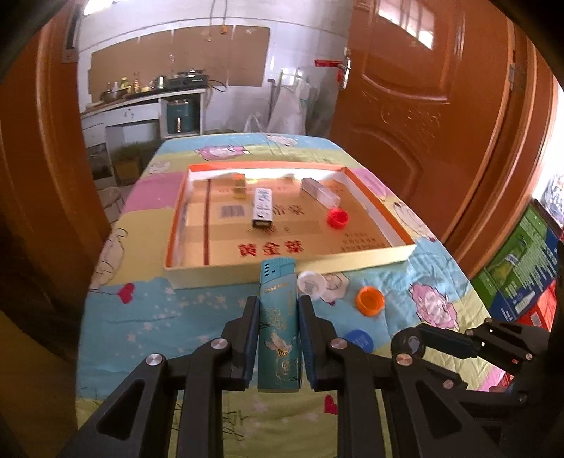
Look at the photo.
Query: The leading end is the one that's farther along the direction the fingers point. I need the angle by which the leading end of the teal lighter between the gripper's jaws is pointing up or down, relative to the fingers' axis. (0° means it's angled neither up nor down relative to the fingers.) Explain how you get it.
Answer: Ends: upper (276, 257); lower (281, 392)
Axis, lower to upper (right, down, forward): x=-0.04, y=-0.79, z=0.61
Fingers: x=-0.02, y=-0.19, z=0.98
Result: up by 41°
